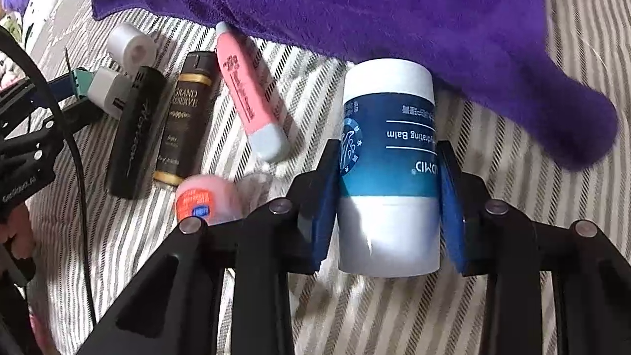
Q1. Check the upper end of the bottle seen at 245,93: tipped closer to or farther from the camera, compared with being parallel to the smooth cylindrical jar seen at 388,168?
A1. farther from the camera

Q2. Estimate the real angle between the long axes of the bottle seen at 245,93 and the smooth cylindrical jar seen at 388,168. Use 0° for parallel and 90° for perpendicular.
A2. 35°

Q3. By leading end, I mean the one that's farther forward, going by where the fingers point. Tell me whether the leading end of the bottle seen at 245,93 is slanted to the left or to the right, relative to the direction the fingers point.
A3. to the left

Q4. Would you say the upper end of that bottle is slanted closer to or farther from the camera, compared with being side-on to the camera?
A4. farther from the camera

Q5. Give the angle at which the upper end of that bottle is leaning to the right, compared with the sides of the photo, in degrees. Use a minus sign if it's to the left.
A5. -23

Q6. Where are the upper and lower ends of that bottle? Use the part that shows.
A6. 218,23 and 278,161

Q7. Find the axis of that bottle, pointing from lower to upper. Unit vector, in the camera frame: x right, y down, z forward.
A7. x=-0.49, y=-0.84, z=0.25

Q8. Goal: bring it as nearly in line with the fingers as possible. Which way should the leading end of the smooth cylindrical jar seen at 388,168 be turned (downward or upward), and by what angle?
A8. turn it downward by 46°

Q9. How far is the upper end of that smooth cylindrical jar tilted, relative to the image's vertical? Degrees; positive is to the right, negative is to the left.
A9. 0

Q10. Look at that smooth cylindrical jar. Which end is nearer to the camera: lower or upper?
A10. the lower end

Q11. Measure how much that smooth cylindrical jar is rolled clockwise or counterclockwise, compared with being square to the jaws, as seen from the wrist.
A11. clockwise by 1°

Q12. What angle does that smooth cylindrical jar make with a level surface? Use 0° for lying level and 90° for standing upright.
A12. 1°

